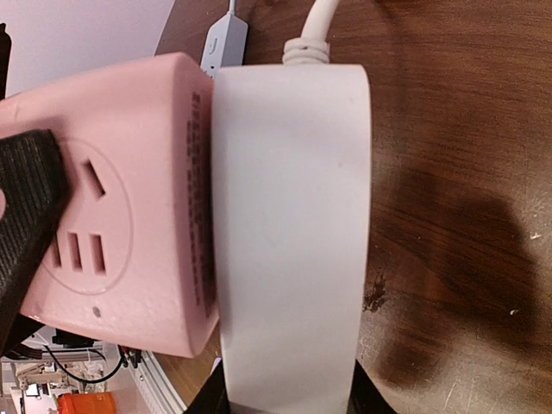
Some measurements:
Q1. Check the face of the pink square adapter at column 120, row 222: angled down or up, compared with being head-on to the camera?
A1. Down

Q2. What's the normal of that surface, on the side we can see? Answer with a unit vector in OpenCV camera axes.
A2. x=0.02, y=0.18, z=-0.98

